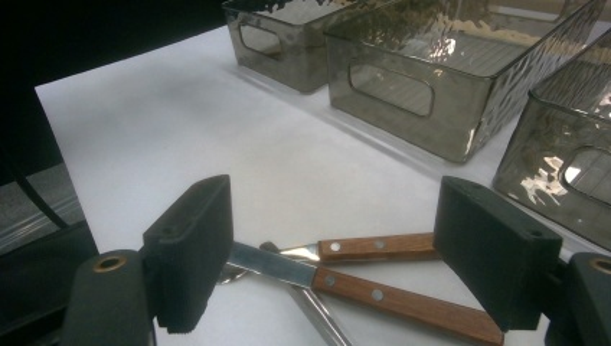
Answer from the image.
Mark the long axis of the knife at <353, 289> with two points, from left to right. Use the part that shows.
<230, 252> and <502, 334>

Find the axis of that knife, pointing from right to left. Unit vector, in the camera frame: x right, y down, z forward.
(-0.93, -0.18, 0.32)

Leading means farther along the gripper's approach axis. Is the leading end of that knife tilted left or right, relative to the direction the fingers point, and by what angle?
68 degrees left

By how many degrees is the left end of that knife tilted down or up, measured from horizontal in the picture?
17 degrees up

